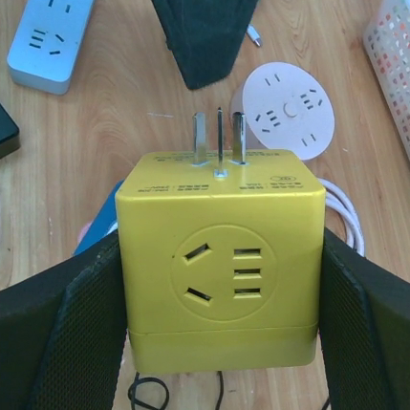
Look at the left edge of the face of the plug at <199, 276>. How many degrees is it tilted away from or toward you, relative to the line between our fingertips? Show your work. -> Normal (right, down, forward): x=-0.03, y=0.32, z=-0.95
Line between the fingertips: x=1.00, y=0.01, z=-0.09
Result: 4 degrees toward me
